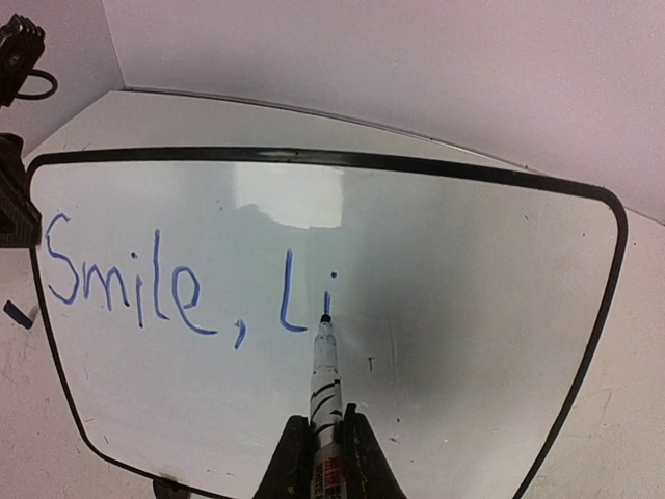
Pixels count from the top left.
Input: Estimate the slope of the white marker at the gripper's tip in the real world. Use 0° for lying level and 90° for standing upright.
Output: 38°
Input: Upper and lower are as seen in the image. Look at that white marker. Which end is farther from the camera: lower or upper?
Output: upper
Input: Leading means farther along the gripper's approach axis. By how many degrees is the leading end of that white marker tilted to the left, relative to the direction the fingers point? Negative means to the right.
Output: 0
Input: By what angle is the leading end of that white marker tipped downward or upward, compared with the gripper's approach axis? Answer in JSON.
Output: {"direction": "down", "degrees": 15}
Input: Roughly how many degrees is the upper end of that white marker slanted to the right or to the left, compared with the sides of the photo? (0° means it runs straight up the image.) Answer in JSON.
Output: {"direction": "left", "degrees": 1}
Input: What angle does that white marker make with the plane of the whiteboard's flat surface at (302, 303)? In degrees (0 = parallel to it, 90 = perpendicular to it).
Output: 82°
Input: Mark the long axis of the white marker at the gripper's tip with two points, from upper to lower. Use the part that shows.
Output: (325, 314) and (327, 498)
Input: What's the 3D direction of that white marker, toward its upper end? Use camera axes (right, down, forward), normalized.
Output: x=-0.02, y=-0.20, z=0.98
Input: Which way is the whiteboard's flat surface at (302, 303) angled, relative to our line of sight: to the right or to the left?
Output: left
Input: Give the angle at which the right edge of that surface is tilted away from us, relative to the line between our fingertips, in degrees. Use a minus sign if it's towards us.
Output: -8
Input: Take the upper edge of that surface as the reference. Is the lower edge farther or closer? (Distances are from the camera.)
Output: farther
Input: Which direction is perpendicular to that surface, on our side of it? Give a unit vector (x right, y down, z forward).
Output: x=-0.11, y=0.26, z=-0.96
